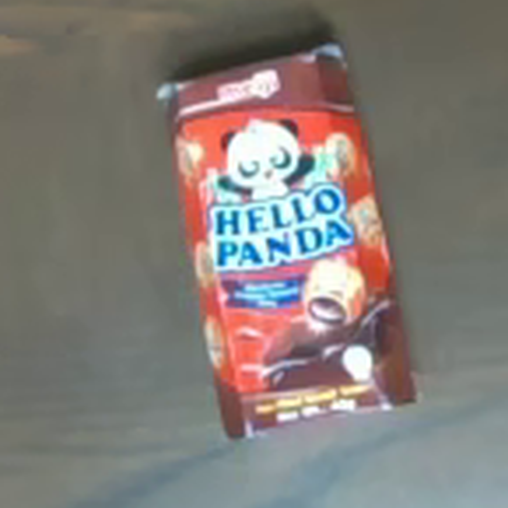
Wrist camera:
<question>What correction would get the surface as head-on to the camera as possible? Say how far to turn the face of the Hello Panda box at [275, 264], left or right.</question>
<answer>Turn it right by 10 deg</answer>
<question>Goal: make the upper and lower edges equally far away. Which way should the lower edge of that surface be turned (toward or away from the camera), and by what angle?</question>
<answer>Turn it away from the camera by 1 deg</answer>
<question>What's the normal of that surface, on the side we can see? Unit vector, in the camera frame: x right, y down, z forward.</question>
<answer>(-0.19, -0.03, -0.98)</answer>
